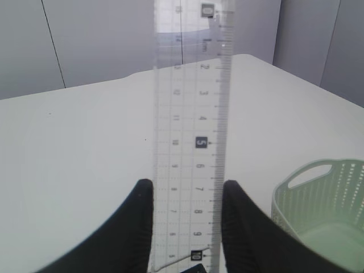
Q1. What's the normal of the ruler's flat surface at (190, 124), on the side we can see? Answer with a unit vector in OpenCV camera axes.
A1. [-0.01, 0.20, -0.98]

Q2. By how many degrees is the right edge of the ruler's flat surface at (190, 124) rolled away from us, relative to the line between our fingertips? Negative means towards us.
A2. 0

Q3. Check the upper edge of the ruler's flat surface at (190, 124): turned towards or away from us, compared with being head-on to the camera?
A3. Towards.

